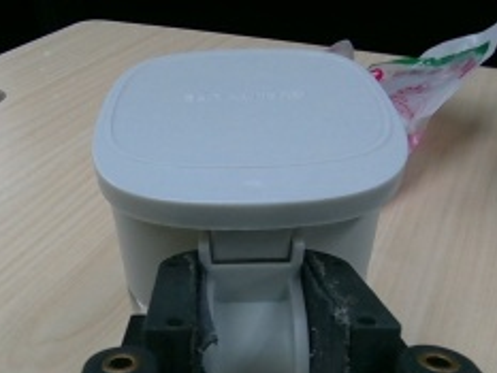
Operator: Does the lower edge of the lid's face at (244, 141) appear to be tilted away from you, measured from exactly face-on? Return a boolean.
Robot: false
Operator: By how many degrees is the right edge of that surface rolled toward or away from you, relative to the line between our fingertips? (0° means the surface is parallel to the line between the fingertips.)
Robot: toward by 2 degrees
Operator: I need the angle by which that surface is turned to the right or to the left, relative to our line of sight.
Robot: right by 1 degree
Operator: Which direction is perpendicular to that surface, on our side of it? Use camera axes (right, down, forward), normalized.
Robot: (0.02, -0.75, -0.66)
